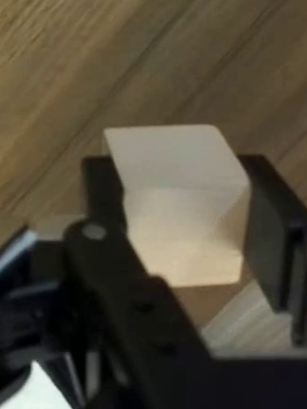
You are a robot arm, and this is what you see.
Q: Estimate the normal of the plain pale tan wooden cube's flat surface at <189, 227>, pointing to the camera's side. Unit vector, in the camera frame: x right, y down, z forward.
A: (0.19, 0.52, -0.83)
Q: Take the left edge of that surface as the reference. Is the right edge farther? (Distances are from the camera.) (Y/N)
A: Y
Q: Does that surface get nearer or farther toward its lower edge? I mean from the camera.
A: farther
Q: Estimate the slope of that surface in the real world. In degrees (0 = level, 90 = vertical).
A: 8°
